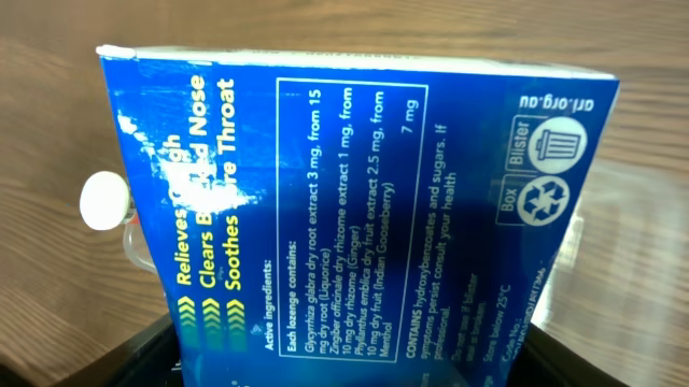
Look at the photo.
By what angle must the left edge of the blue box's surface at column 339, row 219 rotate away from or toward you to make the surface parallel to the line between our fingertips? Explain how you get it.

Normal (right, down, forward): (-0.03, 0.33, -0.94)
Line between the fingertips: (1.00, 0.01, 0.00)
Result: turn it toward me by 2°

